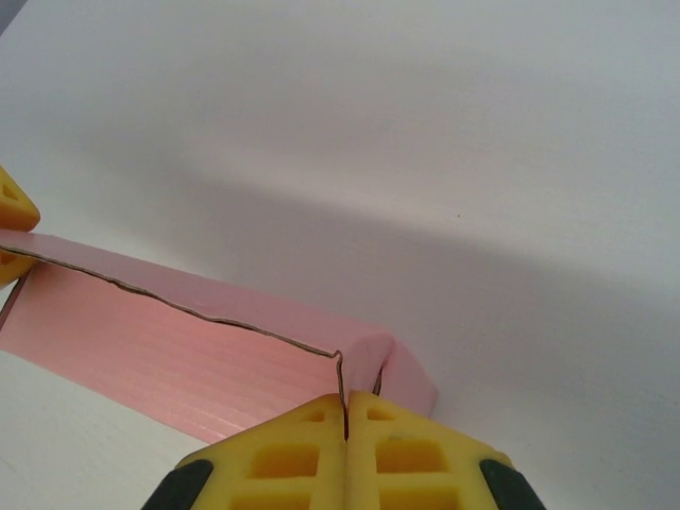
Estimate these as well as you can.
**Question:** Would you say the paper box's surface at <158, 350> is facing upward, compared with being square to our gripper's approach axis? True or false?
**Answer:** true

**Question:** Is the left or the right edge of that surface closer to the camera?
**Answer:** right

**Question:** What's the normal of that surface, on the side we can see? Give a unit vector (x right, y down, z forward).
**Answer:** [-0.35, -0.18, -0.92]

